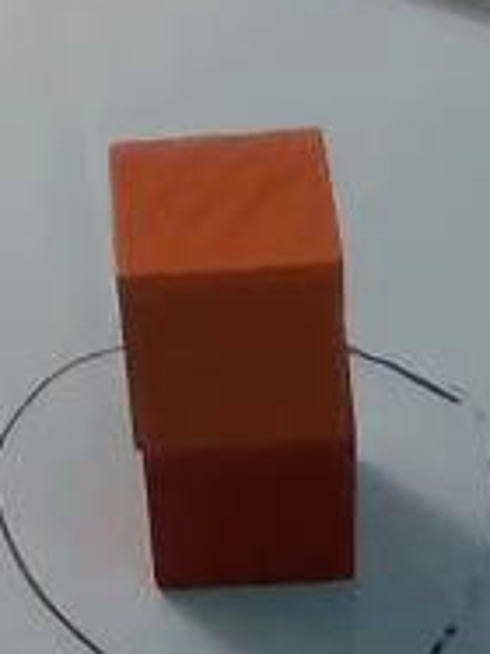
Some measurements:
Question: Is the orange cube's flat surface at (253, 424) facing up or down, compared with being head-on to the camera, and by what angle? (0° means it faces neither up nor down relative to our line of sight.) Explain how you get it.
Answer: Normal (right, down, forward): (0.04, 0.64, -0.76)
Result: Down by 43°.

